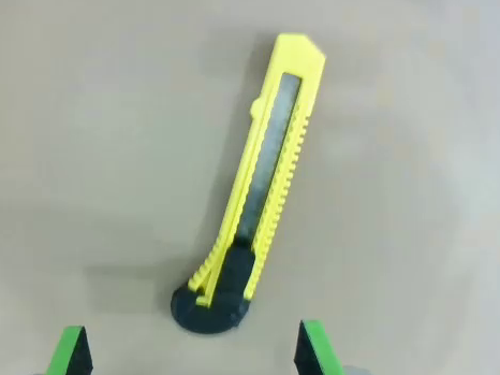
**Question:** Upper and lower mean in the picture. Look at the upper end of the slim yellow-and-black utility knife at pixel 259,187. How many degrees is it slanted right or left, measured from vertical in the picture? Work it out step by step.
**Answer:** Ends: upper 306,36; lower 207,337
Result: Right by 18°.

